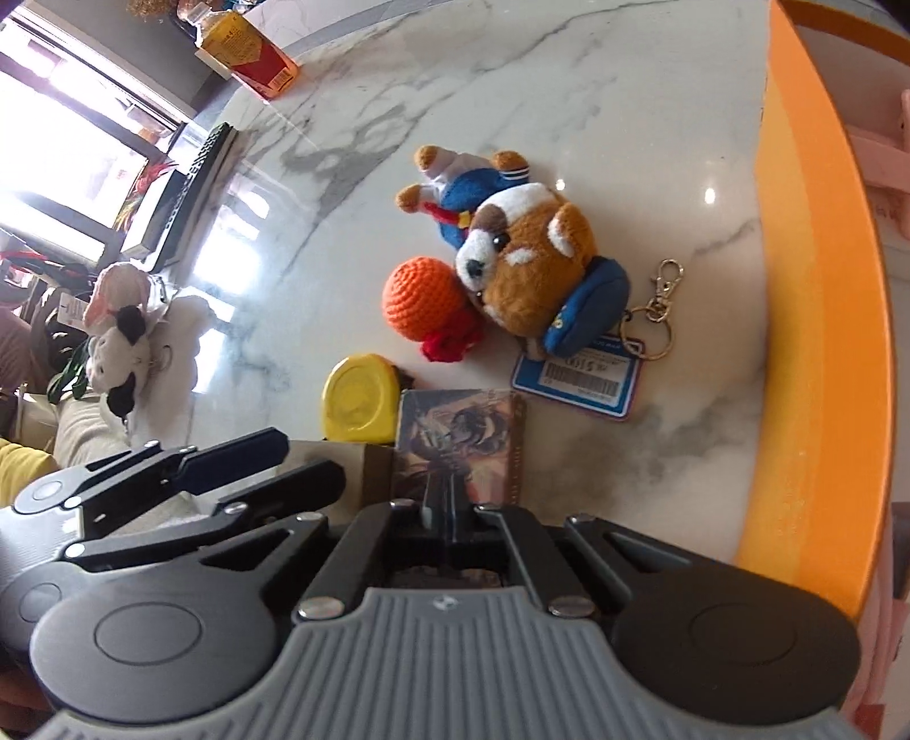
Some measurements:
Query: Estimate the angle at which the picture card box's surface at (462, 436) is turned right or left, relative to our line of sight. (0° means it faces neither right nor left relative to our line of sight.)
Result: left by 19 degrees
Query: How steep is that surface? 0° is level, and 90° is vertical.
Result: 5 degrees
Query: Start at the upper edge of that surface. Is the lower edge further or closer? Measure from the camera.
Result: closer
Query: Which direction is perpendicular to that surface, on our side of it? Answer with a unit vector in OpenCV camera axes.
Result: x=-0.35, y=-0.30, z=-0.89
